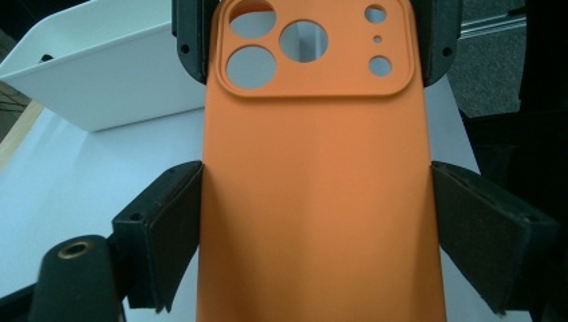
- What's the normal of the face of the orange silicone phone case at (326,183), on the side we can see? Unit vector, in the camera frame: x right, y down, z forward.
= (-0.01, -0.20, -0.98)
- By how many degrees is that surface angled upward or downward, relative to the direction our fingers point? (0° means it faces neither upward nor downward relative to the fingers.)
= Upward by 30°.
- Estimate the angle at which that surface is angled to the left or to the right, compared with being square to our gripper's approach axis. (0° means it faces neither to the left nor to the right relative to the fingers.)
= 0°.
